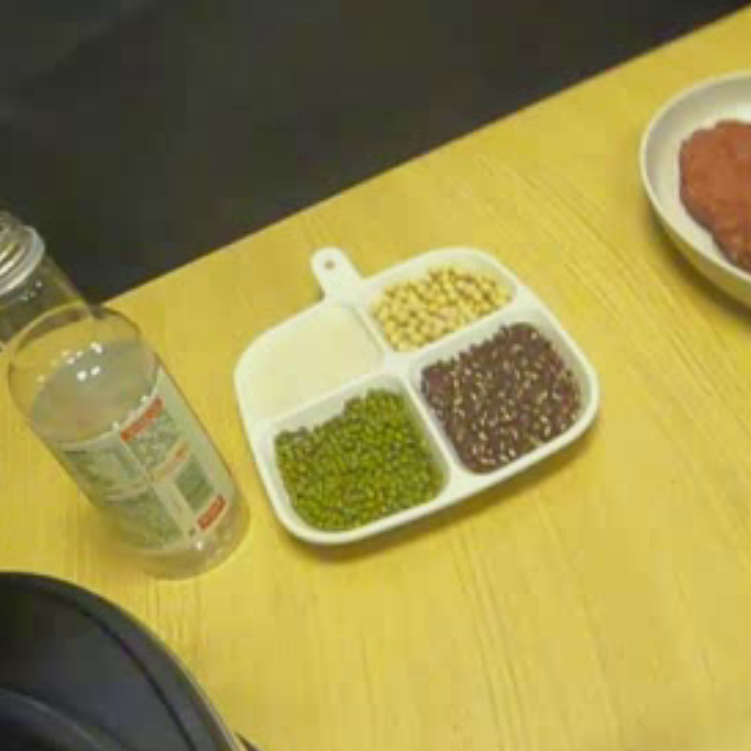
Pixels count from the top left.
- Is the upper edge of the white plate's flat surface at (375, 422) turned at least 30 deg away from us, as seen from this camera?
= yep
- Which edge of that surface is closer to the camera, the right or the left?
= the right edge
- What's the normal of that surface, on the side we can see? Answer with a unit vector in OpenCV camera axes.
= [-0.29, -0.68, -0.67]
